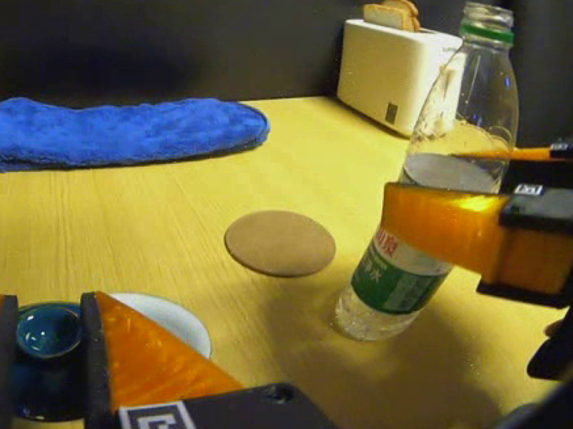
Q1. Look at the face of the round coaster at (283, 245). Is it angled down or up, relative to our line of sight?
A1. up

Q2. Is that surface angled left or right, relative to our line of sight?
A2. right

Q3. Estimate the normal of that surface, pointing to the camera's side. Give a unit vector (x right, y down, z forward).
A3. (0.17, -0.84, -0.52)

